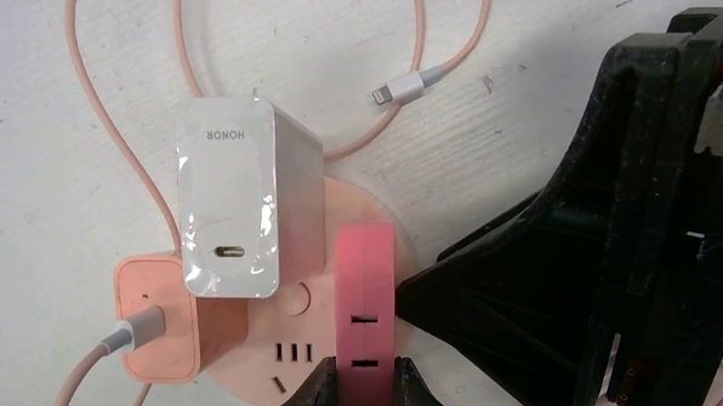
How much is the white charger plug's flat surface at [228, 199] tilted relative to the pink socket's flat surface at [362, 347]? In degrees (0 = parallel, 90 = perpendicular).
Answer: 6°
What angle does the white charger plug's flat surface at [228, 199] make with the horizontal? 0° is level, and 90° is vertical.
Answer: 0°
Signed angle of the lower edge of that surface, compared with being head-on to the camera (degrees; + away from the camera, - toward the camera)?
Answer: -1
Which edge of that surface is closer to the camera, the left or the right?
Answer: Right
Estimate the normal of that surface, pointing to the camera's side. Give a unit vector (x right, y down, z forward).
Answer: (-0.15, -0.03, -0.99)
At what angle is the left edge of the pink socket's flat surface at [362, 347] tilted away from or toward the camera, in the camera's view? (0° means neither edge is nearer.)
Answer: Away by 2°
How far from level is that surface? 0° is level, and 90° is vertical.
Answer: 6°
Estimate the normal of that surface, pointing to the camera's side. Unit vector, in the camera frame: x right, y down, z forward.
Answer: (-0.04, -0.02, -1.00)
